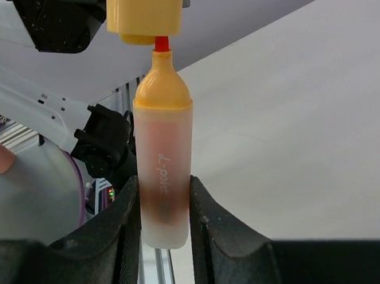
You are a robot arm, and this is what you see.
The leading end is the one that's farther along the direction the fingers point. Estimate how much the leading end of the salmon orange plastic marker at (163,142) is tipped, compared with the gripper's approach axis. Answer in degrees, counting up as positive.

64

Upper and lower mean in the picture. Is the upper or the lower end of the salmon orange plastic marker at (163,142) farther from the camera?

Lower.

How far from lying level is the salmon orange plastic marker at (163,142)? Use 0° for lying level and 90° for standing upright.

55°.

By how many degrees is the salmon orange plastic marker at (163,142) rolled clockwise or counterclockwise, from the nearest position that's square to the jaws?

1° counterclockwise.

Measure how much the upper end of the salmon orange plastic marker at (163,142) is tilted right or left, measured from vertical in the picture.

2° left.

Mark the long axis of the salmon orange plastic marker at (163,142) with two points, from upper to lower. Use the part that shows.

(160,36) and (166,248)

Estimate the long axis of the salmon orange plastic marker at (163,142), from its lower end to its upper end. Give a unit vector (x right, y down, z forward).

[0.01, -0.92, -0.40]

